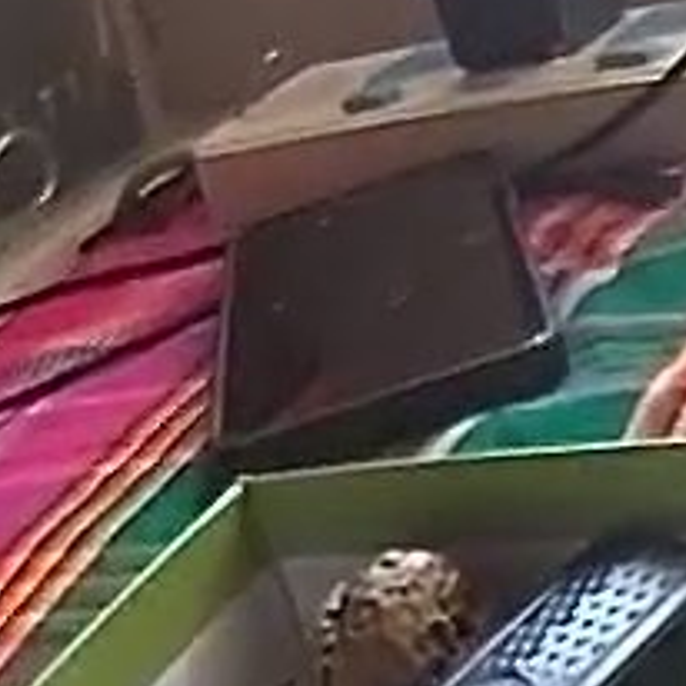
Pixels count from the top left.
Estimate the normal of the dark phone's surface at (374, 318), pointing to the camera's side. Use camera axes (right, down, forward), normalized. (-0.33, -0.88, -0.34)
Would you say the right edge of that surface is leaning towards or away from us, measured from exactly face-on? Towards us.
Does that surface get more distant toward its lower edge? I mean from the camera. No.
